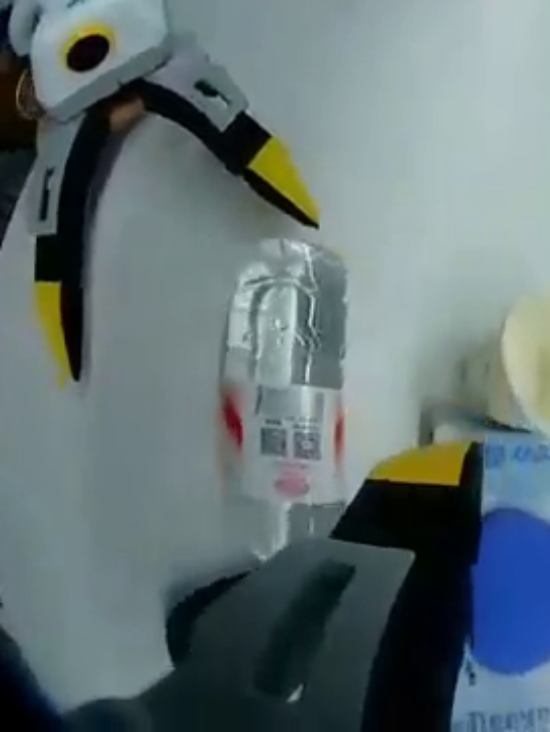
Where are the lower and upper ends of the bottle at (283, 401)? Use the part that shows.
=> (296, 561) and (294, 240)
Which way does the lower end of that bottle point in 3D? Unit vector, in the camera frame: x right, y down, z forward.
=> x=-0.07, y=0.99, z=-0.12
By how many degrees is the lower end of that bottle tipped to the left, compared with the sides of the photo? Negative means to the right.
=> 0
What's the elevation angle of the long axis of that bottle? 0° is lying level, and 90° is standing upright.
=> 1°.
